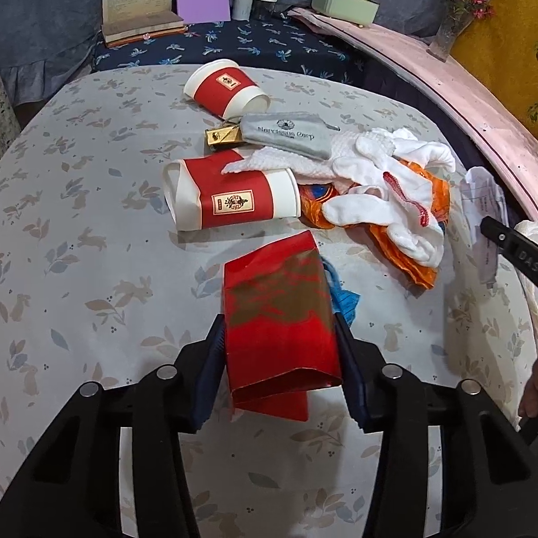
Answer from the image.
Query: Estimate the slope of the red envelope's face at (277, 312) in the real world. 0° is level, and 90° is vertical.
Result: 33 deg
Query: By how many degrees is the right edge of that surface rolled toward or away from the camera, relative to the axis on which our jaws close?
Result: 16 deg toward
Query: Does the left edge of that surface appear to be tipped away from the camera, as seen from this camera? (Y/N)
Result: Y
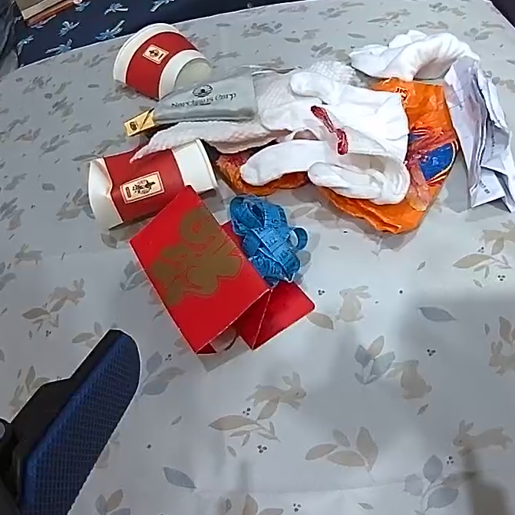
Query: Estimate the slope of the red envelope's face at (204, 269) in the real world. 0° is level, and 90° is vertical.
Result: 22 deg
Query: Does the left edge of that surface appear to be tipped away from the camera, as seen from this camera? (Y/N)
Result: Y
